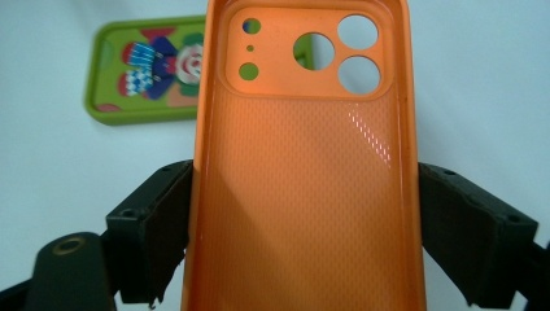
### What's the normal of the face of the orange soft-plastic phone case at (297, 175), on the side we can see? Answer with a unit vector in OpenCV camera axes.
(0.01, -0.19, -0.98)

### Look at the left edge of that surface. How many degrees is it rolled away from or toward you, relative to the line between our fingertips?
0 degrees

